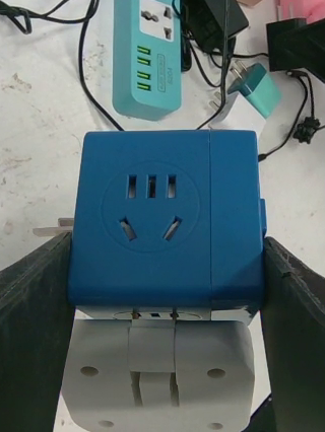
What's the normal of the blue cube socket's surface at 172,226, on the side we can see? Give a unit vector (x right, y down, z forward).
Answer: [-0.08, -0.37, -0.93]
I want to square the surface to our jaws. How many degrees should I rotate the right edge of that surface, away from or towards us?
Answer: Turn it 1 degree away from us
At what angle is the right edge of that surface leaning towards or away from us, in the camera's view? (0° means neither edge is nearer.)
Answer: 3 degrees towards us
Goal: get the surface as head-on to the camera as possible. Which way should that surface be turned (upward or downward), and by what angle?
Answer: Turn it 20 degrees downward
